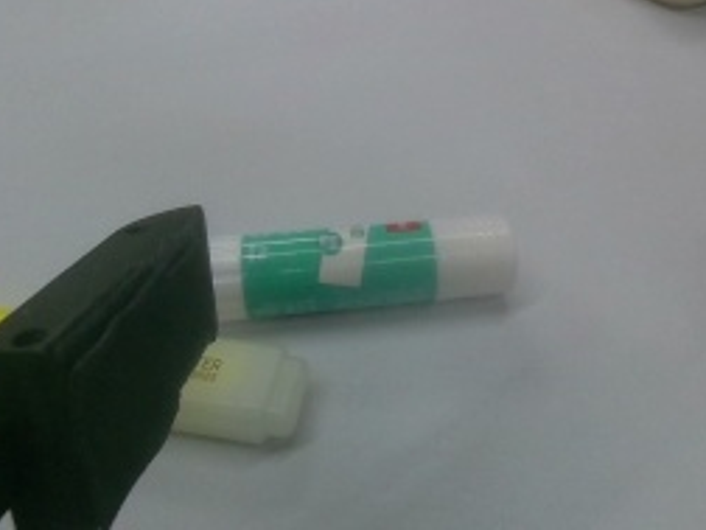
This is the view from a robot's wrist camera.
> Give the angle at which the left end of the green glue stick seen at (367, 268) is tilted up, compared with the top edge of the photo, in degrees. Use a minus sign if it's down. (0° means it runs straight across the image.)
-5
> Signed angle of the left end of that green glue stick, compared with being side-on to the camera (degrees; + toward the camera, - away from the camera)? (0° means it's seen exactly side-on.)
4
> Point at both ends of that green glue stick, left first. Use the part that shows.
(213, 282) and (515, 254)
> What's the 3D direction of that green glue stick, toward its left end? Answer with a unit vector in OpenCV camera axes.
[-1.00, 0.08, -0.05]
